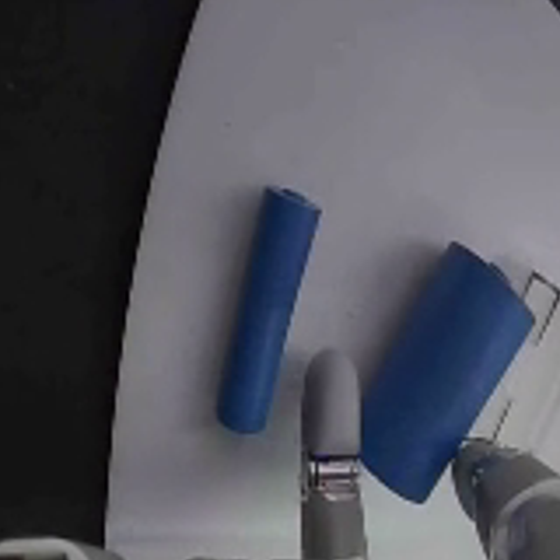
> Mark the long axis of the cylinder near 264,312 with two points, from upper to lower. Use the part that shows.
293,191 and 240,434
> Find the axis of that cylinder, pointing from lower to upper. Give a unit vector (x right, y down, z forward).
[0.27, -0.94, -0.23]
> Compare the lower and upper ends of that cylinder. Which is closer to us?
Upper
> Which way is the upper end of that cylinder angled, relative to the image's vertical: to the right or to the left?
Right
